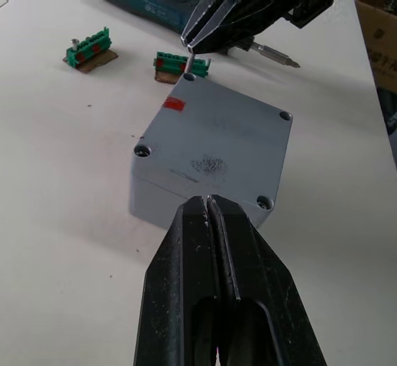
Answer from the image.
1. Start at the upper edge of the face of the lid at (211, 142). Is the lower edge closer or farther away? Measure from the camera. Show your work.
Normal (right, down, forward): (0.21, -0.57, -0.80)
Result: closer
